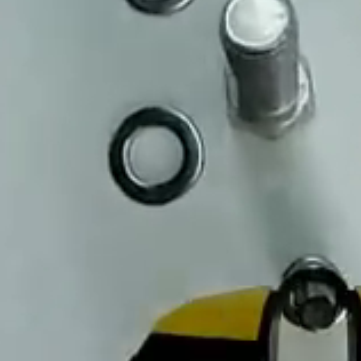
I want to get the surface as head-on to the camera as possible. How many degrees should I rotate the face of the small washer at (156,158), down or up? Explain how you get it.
Normal (right, down, forward): x=-0.23, y=-0.12, z=-0.97
Result: Turn it down by 10 deg
